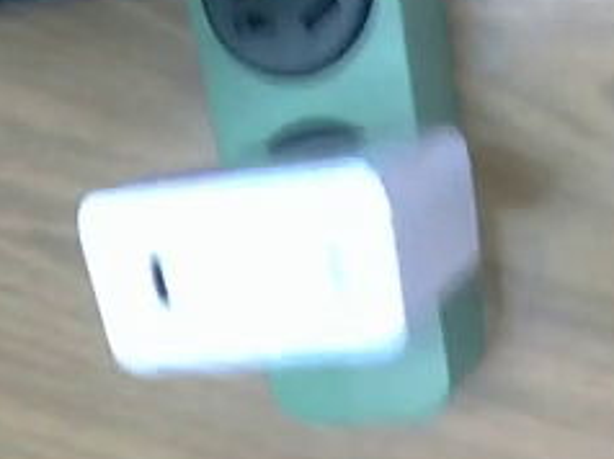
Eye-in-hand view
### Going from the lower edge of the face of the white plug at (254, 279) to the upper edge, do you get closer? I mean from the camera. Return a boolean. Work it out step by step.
Normal (right, down, forward): (-0.34, 0.16, -0.93)
Result: True

